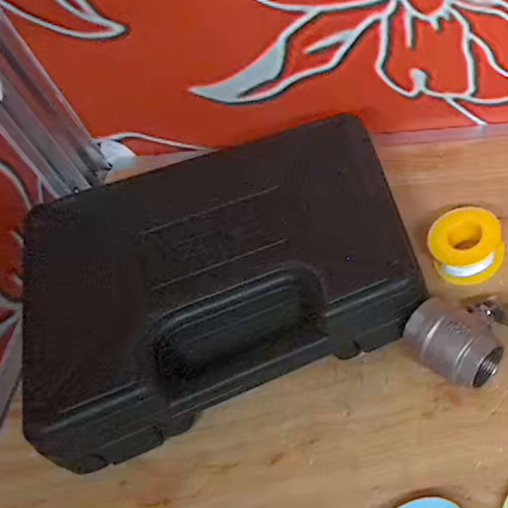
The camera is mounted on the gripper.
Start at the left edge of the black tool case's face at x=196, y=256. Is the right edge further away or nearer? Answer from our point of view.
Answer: nearer
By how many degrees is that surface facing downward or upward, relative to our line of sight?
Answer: 40° upward
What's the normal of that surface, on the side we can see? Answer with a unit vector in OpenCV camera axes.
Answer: (-0.33, -0.59, -0.74)
